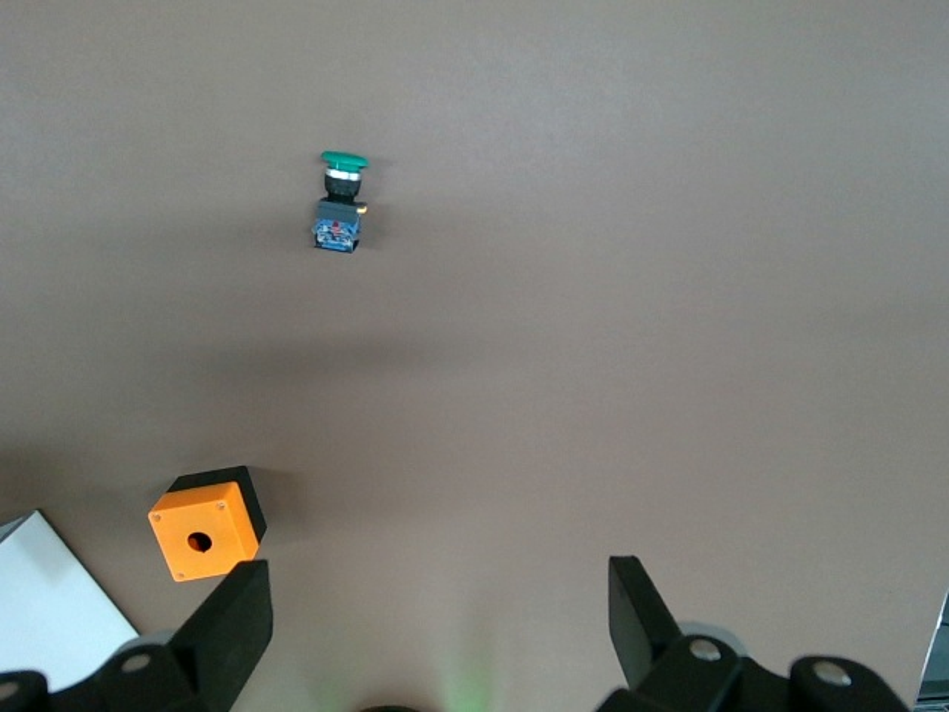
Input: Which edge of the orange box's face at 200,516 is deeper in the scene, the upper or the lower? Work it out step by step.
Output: Normal (right, down, forward): x=0.05, y=0.31, z=-0.95
Result: lower
